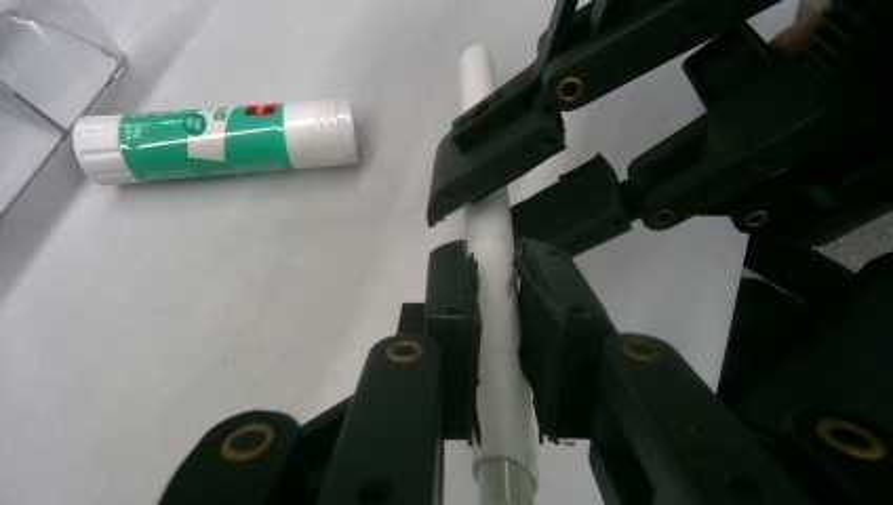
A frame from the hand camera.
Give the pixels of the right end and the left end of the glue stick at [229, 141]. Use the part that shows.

[353, 130] and [76, 154]

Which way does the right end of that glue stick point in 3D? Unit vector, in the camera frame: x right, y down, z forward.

[0.98, -0.12, 0.14]

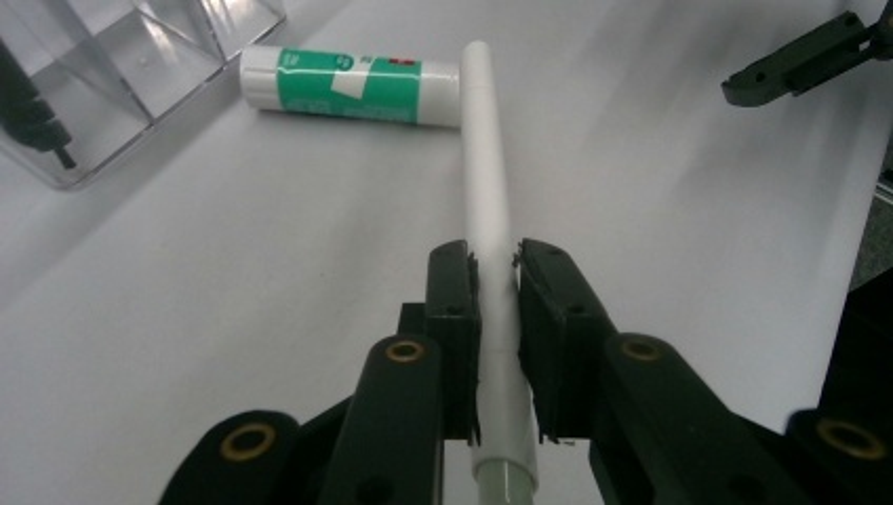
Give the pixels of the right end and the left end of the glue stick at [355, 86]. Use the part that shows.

[461, 96] and [240, 76]

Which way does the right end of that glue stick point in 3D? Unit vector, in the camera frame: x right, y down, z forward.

[1.00, 0.07, 0.07]

